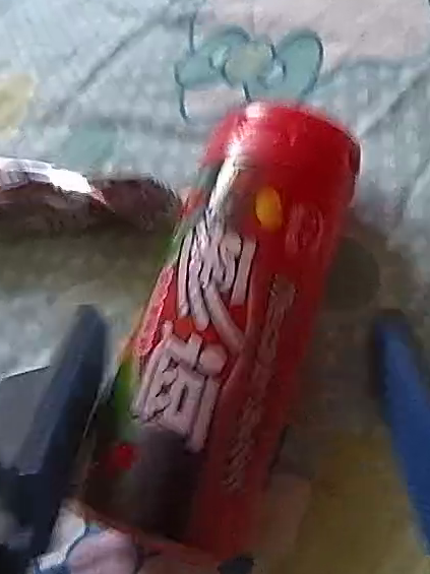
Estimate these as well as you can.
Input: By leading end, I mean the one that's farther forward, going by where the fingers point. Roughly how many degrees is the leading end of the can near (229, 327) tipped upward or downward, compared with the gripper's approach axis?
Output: 44° upward
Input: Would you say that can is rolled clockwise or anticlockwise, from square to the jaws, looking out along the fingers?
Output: clockwise
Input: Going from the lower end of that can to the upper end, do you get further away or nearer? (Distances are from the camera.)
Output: further away
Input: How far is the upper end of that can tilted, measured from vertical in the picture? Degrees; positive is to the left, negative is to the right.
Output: -15
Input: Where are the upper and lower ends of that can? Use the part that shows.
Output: (288, 102) and (167, 549)
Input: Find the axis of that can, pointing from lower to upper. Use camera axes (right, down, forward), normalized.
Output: [0.26, -0.91, 0.33]
